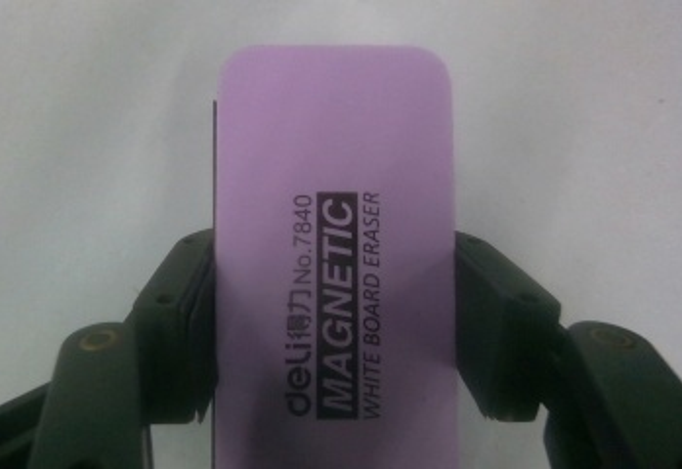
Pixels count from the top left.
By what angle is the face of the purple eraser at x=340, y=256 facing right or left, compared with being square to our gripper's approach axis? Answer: right by 2 degrees
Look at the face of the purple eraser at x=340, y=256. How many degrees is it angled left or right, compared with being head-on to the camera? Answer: right by 9 degrees
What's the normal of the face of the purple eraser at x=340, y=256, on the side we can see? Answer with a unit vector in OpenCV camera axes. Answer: [0.16, -0.01, -0.99]
